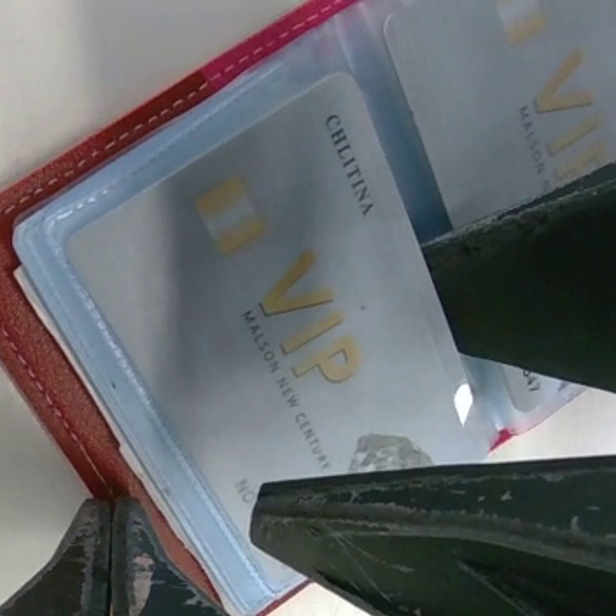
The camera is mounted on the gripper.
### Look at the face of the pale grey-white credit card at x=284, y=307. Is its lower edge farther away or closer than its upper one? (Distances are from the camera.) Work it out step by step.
Normal (right, down, forward): [0.36, 0.18, -0.92]
Result: farther away

